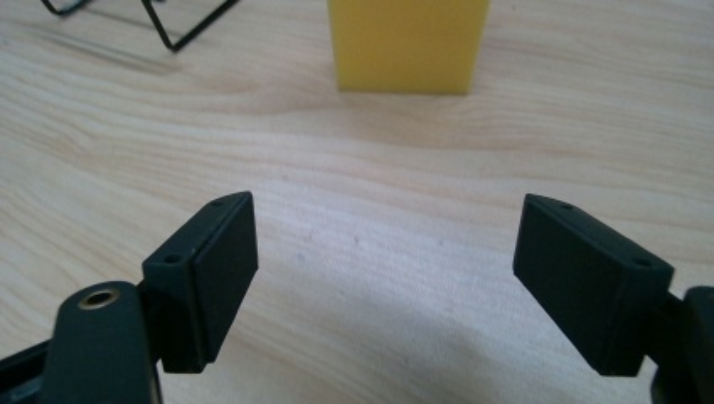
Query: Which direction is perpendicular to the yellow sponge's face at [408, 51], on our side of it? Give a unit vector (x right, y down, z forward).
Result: (-0.12, 0.84, -0.53)
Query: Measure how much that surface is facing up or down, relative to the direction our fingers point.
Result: 40° down
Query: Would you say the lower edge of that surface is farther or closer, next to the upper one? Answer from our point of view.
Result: farther
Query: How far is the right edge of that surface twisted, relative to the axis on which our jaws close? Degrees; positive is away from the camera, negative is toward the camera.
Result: -7
